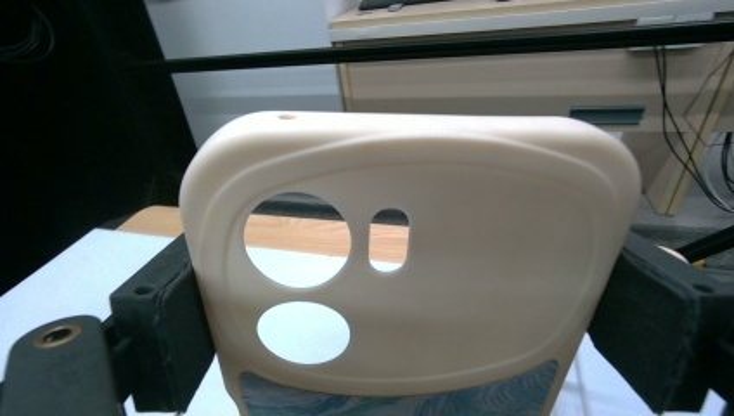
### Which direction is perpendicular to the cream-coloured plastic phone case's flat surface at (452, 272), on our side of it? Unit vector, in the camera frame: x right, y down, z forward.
[0.00, 0.38, -0.92]

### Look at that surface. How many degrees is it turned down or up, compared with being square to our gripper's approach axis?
down by 5°

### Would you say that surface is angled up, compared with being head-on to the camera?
no

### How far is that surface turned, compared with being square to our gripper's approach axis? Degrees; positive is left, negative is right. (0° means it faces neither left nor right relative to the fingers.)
1

